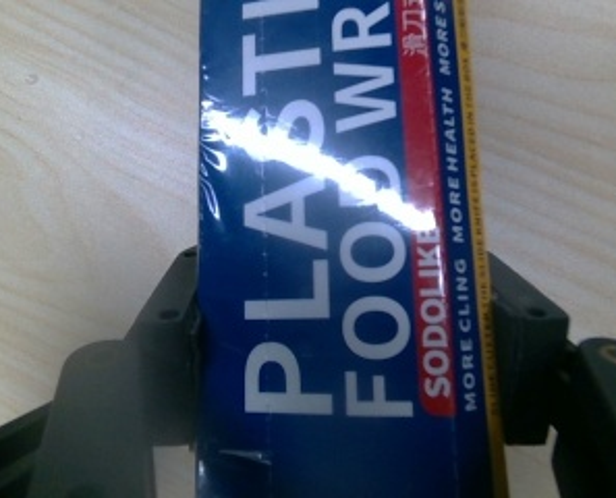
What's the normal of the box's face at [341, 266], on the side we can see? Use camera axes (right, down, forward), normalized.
x=-0.10, y=-0.16, z=-0.98
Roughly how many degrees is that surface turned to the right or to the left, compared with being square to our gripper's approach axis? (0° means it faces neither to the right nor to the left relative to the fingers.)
10° left
